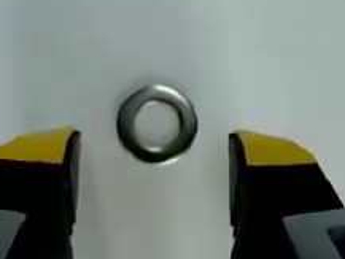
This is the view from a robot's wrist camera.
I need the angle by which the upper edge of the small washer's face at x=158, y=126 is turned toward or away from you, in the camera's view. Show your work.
Normal (right, down, forward): x=0.04, y=0.08, z=-1.00
Result: 4° toward me
